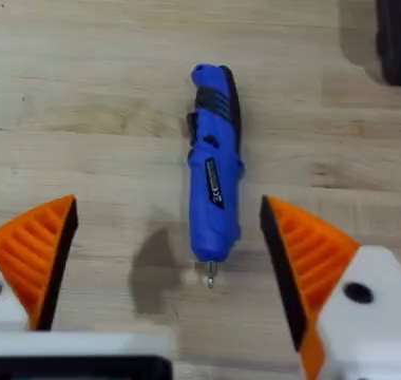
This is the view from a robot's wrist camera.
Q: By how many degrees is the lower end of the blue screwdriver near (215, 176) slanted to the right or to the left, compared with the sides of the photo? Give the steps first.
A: Ends: lower (214, 287); upper (216, 64)
Result: 0°
